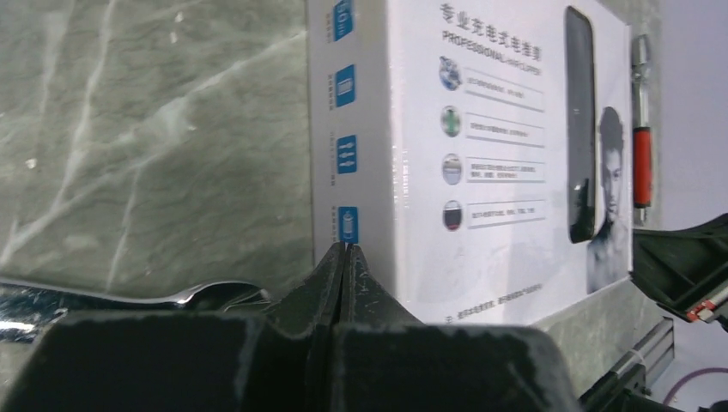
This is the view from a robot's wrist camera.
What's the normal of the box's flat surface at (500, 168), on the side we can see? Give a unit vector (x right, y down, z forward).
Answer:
(0.62, 0.00, -0.78)
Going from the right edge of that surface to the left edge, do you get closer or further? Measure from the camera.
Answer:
closer
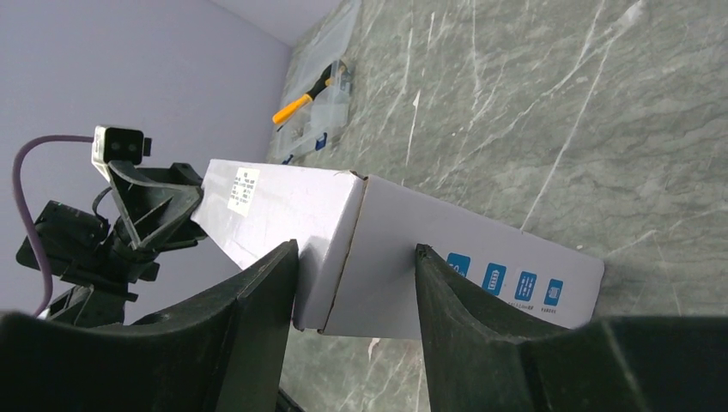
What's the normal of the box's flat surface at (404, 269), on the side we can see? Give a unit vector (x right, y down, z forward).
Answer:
(0.54, 0.12, -0.83)
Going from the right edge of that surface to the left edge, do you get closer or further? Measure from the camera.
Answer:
closer
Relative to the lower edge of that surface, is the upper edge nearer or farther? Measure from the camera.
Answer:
nearer
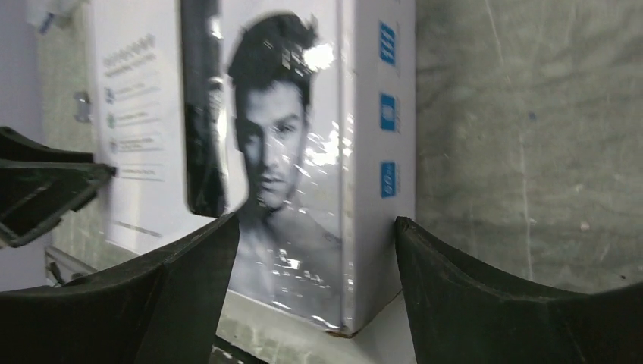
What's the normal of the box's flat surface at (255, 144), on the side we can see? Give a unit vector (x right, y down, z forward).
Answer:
(-0.63, 0.07, -0.77)
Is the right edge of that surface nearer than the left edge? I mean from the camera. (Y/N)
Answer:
Y
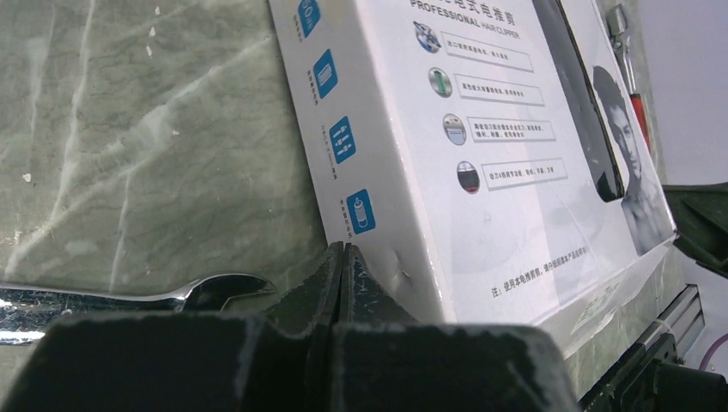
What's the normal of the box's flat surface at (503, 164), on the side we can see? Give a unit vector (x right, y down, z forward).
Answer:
(0.55, -0.24, -0.80)
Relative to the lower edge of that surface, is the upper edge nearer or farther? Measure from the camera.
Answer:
farther
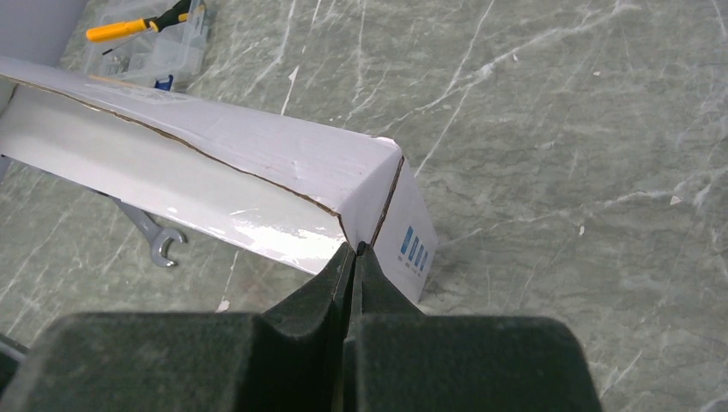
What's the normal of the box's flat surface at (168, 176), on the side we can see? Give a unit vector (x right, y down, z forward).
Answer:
(-0.28, -0.26, -0.93)
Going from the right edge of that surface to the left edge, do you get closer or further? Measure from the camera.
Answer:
further
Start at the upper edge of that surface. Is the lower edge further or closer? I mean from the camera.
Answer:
closer
